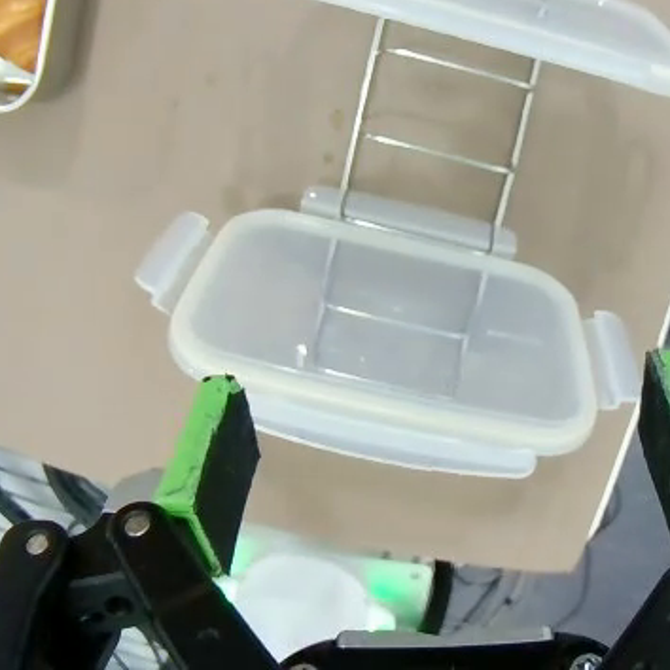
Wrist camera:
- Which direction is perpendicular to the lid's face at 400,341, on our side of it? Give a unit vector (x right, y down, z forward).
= [0.15, -0.80, -0.58]
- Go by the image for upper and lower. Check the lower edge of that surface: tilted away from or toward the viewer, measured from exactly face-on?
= toward
